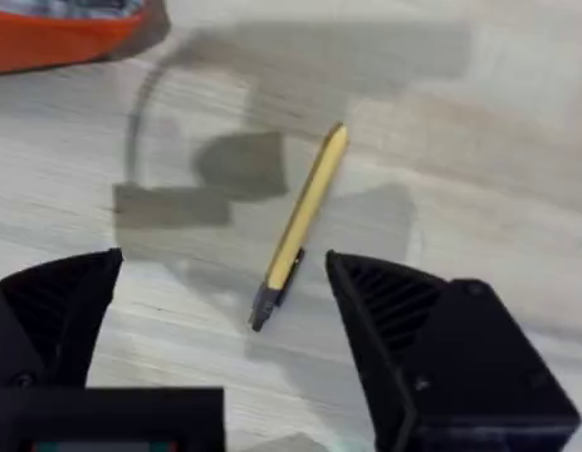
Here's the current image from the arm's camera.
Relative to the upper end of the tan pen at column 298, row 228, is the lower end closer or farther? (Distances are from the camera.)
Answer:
Farther
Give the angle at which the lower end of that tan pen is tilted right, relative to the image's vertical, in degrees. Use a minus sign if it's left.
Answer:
-23
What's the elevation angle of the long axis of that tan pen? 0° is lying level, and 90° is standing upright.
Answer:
0 degrees
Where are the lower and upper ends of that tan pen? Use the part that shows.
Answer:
column 255, row 330 and column 342, row 124
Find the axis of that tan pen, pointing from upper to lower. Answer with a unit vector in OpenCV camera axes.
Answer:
x=-0.37, y=0.90, z=0.24
